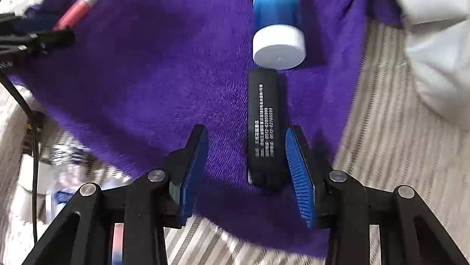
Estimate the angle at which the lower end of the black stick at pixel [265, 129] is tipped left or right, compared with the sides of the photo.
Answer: right by 3°
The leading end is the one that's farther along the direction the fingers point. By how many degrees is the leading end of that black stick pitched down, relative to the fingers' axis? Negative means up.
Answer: -48
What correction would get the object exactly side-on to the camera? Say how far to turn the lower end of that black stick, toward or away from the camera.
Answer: turn it away from the camera by 14°
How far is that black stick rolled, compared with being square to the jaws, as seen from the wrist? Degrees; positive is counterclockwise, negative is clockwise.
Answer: 2
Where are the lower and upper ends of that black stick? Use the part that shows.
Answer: [268, 191] and [261, 67]
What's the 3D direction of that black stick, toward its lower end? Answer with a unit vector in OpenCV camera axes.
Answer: (0.01, 0.98, -0.21)
